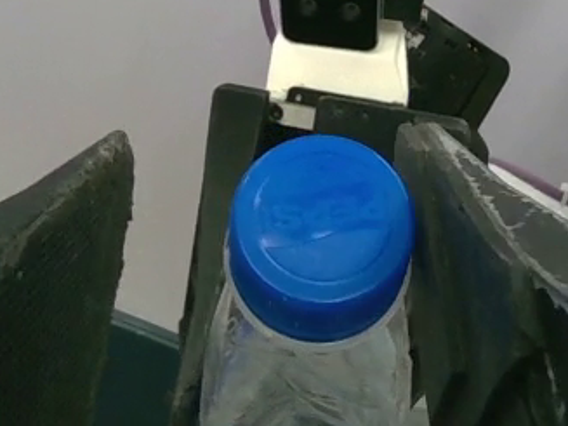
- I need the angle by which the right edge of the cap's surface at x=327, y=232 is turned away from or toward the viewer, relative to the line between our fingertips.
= toward by 2 degrees
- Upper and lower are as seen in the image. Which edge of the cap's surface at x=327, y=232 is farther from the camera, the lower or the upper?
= upper
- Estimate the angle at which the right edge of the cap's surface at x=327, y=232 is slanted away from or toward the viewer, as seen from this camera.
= toward by 1 degree
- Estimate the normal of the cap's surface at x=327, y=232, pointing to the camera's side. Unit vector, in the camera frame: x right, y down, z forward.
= (-0.06, -0.50, -0.86)
